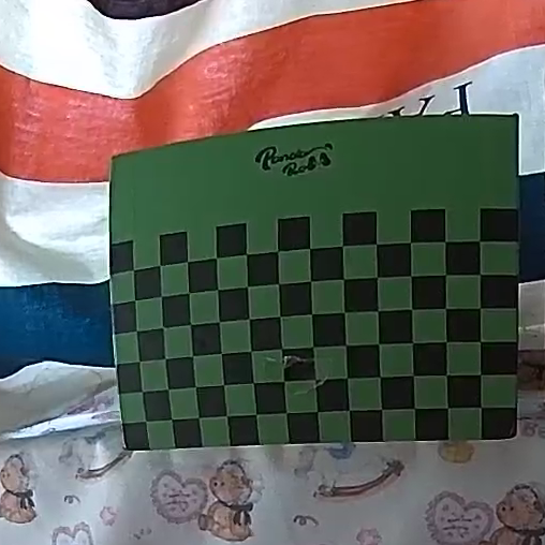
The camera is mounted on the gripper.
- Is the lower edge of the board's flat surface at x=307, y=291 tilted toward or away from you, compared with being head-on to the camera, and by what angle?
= Away from me by 1°
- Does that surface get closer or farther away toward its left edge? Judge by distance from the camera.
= Farther away
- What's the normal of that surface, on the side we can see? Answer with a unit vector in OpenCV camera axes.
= (-0.29, -0.01, -0.96)
